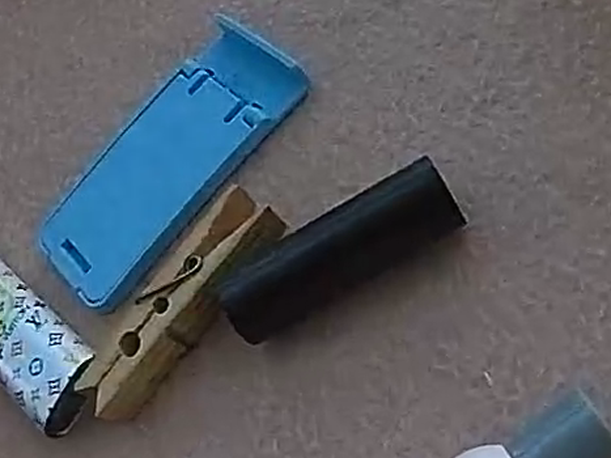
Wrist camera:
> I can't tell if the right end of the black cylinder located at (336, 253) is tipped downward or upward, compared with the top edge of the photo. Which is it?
Upward.
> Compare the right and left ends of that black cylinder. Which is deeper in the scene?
The left end.
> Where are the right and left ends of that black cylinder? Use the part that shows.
(449, 187) and (225, 322)
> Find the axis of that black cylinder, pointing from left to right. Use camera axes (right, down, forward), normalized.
x=0.84, y=-0.52, z=-0.16
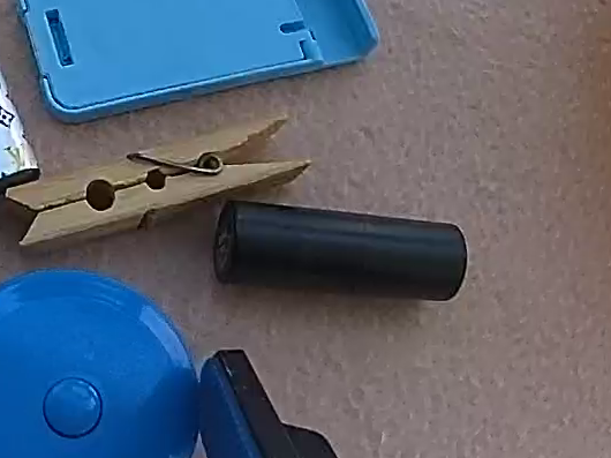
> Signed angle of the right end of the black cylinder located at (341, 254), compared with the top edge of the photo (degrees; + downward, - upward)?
8
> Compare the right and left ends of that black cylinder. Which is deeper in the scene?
The right end.
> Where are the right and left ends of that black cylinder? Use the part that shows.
(466, 270) and (215, 236)
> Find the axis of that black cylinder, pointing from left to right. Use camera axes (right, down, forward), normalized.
x=0.93, y=0.13, z=0.34
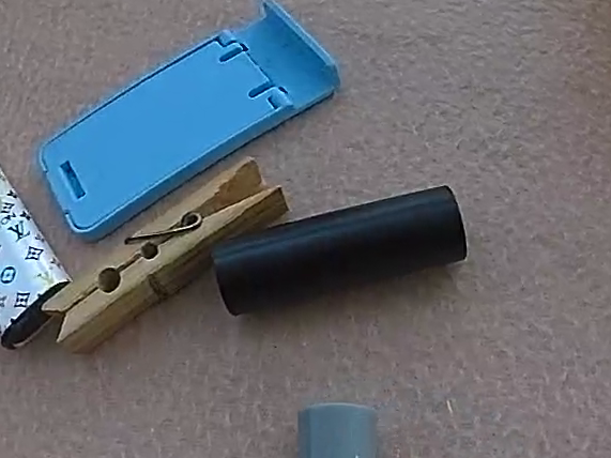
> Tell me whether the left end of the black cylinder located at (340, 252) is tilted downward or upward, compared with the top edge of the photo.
Downward.
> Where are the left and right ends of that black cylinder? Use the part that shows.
(218, 287) and (462, 219)
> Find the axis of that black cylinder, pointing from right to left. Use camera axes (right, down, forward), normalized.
x=-0.96, y=0.28, z=0.03
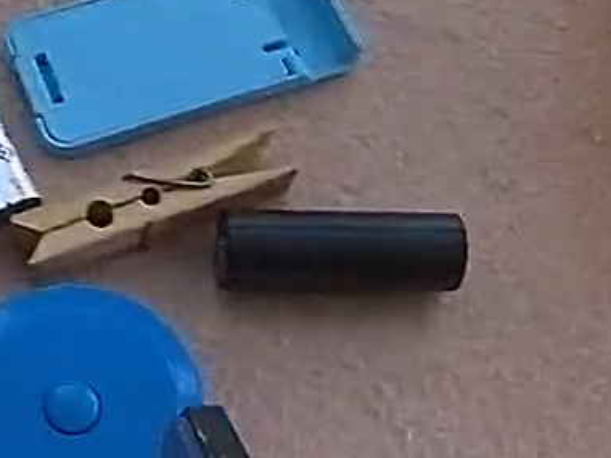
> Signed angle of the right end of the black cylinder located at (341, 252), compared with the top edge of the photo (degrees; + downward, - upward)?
0
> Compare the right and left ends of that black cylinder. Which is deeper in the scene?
The right end.
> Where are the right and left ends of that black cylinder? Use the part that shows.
(467, 252) and (214, 252)
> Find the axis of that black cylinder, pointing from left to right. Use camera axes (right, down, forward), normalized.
x=0.97, y=0.01, z=0.24
